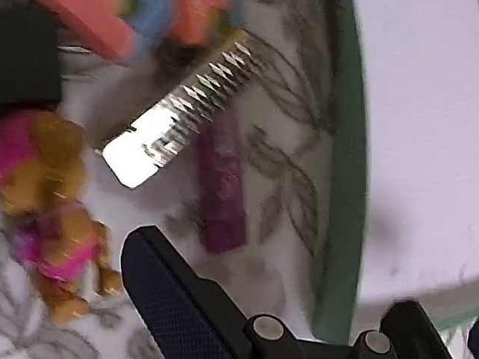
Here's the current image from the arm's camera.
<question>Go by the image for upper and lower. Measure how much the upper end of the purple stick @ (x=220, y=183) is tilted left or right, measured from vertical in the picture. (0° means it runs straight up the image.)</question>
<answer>Left by 4 degrees</answer>
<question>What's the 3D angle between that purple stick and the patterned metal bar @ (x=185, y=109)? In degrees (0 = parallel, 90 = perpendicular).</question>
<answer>54 degrees</answer>
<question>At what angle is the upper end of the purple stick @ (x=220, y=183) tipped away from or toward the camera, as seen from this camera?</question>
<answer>Toward the camera by 1 degree</answer>
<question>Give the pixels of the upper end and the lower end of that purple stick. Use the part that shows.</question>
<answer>(x=213, y=112) and (x=222, y=253)</answer>
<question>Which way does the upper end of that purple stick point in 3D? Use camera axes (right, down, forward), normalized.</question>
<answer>[-0.10, -0.99, -0.01]</answer>
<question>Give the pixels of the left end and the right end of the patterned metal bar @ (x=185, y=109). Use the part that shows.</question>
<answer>(x=113, y=175) and (x=253, y=38)</answer>
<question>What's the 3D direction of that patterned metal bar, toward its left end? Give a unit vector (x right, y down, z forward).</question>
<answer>[-0.73, 0.66, -0.17]</answer>
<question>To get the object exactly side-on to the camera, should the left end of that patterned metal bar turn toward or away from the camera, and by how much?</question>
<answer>Turn it away from the camera by 10 degrees</answer>
